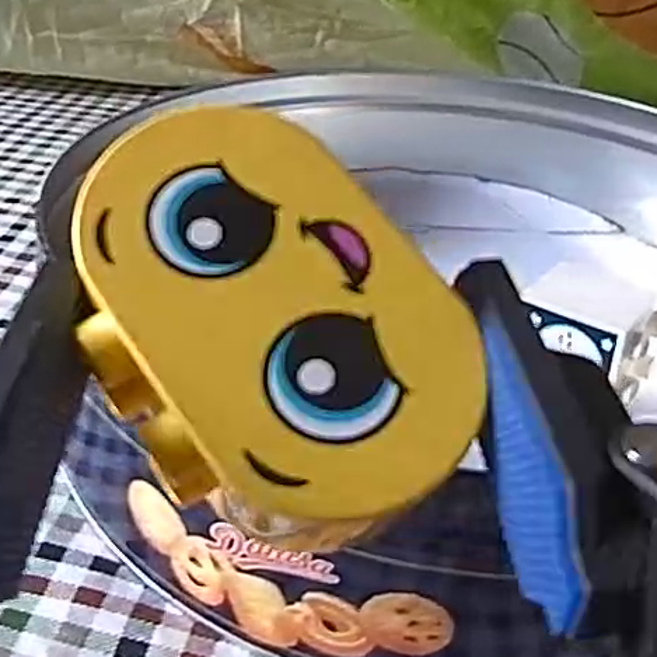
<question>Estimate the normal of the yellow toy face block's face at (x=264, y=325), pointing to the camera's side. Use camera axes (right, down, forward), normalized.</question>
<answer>(0.13, -0.37, -0.92)</answer>
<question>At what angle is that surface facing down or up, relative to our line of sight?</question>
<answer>up by 22°</answer>
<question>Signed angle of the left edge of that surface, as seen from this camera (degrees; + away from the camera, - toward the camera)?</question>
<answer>-4</answer>
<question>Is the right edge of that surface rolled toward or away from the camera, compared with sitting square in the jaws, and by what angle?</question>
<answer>away by 3°</answer>
